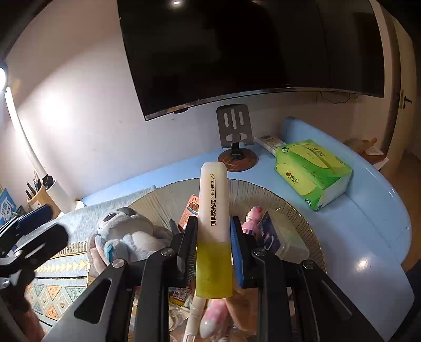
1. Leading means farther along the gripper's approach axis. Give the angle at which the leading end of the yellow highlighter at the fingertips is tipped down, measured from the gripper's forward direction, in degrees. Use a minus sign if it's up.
-44
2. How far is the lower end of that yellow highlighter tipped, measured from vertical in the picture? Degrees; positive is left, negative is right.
0
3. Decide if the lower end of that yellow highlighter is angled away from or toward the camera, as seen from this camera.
toward the camera
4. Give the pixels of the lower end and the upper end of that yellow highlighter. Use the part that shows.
214,305 and 213,161
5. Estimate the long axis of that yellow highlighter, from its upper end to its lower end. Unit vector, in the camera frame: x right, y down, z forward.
x=-0.01, y=0.82, z=-0.57
